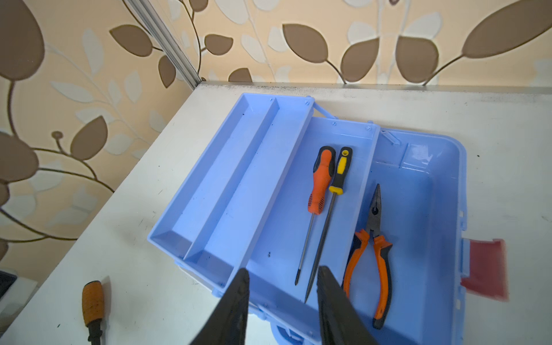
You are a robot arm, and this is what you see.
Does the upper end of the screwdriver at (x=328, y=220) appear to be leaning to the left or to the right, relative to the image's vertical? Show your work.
Ends: upper (x=348, y=146); lower (x=305, y=303)
Result: To the right

